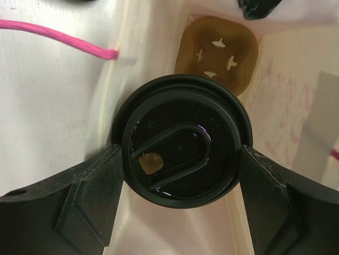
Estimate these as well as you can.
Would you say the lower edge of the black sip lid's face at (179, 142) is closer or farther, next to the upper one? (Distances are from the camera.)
farther
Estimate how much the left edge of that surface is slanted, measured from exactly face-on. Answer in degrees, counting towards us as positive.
-7
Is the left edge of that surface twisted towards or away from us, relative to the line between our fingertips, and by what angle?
6° away from us
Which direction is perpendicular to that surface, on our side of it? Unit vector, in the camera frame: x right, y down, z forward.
[-0.15, 0.20, -0.97]
